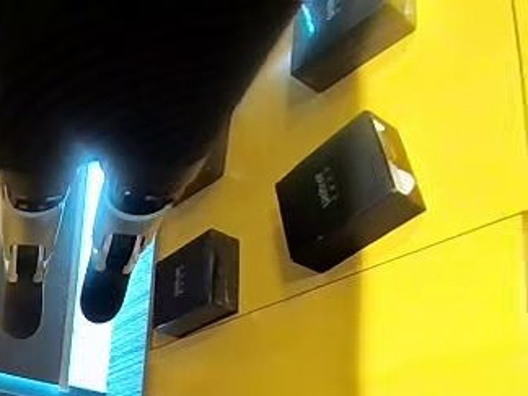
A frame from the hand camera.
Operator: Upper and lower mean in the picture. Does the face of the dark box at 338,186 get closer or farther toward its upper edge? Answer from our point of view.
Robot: farther
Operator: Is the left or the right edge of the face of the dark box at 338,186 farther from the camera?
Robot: the left edge
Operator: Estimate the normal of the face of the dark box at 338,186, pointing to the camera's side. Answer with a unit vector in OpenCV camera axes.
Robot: [-0.64, -0.30, -0.71]
